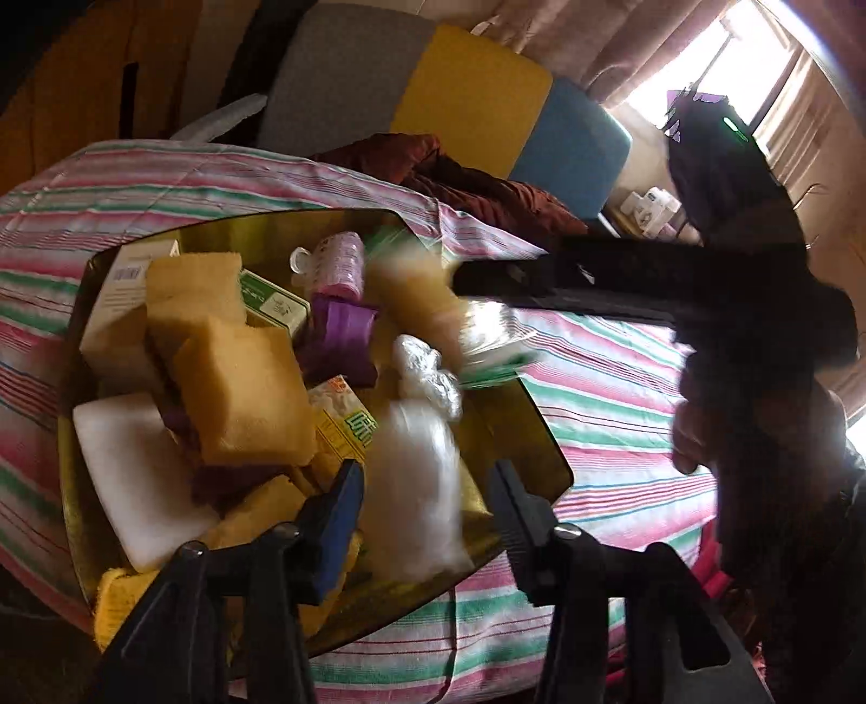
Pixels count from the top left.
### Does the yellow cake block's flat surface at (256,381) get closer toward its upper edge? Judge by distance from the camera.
no

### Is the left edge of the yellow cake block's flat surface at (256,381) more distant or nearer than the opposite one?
nearer

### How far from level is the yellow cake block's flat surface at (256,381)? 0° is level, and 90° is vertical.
31 deg

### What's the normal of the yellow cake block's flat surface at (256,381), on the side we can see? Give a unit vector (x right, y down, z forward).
[0.79, -0.49, -0.36]

